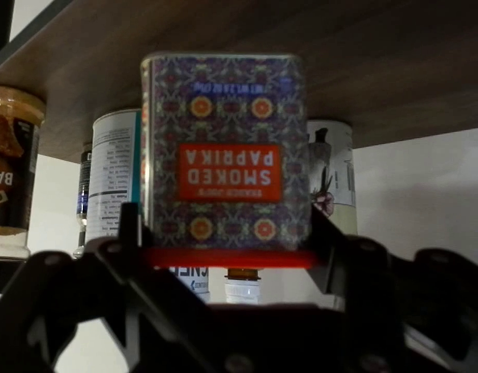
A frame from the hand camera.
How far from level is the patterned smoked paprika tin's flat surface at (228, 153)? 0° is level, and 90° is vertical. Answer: 83°
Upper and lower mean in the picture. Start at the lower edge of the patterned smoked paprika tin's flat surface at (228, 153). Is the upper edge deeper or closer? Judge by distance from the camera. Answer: Deeper
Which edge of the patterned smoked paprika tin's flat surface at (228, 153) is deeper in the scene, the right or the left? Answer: The right edge
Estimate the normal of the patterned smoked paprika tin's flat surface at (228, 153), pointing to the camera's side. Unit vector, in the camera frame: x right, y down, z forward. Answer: [0.24, -0.10, -0.97]
